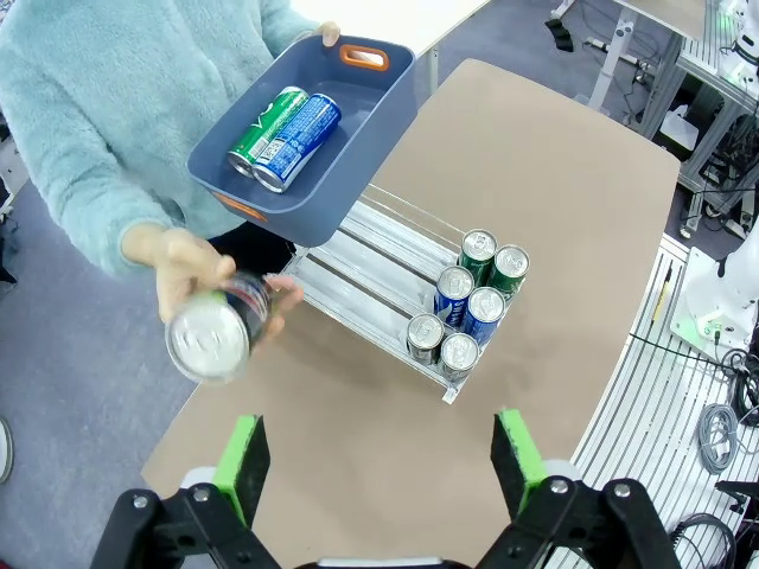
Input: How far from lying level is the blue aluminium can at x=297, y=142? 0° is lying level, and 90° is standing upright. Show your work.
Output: Ends: upper x=333, y=101; lower x=262, y=184
Axis, lower to upper (right, down, forward): (0.52, -0.81, 0.26)
Up: (-0.08, -0.39, -0.92)
Result: 2°
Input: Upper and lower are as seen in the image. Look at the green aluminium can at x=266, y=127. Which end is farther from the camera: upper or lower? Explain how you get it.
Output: Ends: lower x=233, y=167; upper x=300, y=87
Axis, upper to lower (right, down, forward): (-0.50, 0.83, -0.23)
Result: The upper end
